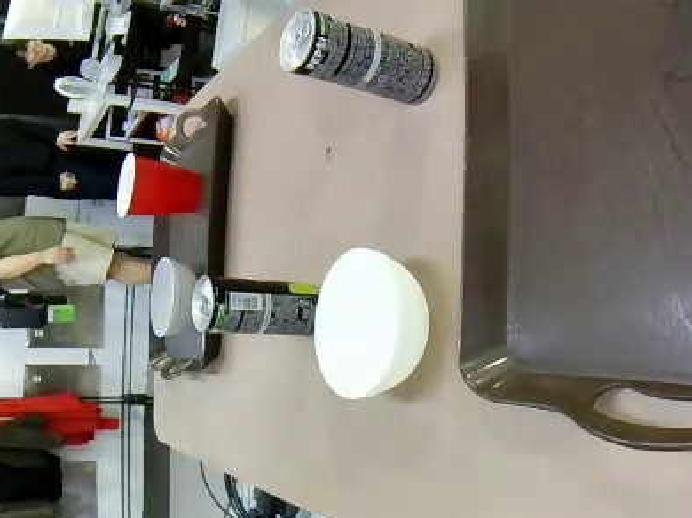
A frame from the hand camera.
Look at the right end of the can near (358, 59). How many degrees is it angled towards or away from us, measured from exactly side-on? away by 28°
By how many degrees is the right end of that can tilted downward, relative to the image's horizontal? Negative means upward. 17
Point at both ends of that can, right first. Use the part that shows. (435, 84) and (281, 38)
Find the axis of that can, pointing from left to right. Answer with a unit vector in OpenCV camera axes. x=0.85, y=0.11, z=0.51
